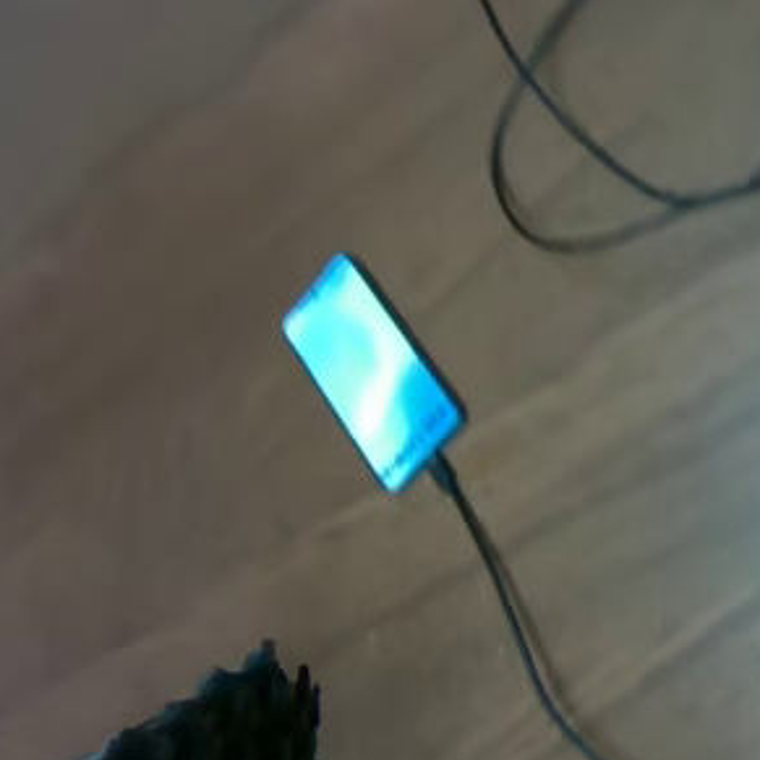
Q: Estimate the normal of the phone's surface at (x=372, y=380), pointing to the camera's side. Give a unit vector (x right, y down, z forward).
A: (-0.69, -0.13, -0.71)
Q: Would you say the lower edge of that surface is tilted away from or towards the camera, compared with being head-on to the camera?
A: towards
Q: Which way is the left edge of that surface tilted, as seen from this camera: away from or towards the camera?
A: away
